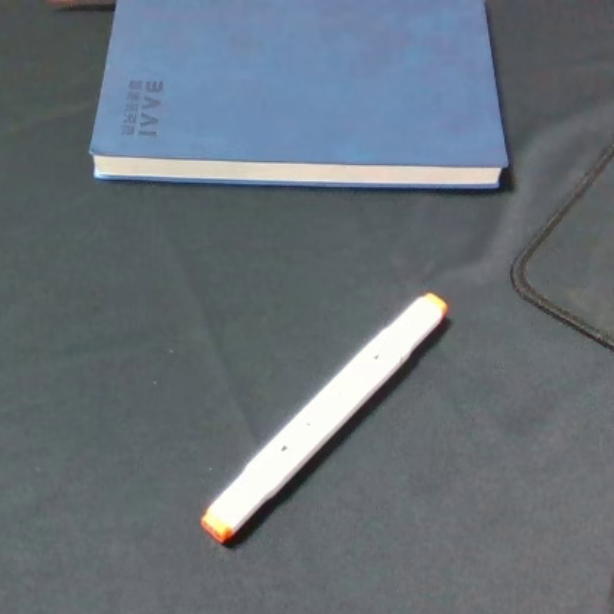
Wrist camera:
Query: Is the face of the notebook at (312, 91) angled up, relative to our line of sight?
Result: yes
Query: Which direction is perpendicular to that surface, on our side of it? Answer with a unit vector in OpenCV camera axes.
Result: [0.03, -0.57, -0.82]
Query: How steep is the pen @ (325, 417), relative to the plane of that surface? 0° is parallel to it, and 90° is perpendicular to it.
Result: 0°
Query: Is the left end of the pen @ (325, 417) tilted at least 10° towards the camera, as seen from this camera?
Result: yes
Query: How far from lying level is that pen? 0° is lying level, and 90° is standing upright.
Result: 2°
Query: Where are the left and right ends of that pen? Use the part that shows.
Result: (207, 531) and (445, 302)
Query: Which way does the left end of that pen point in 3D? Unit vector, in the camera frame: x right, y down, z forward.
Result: [-0.66, 0.60, -0.45]
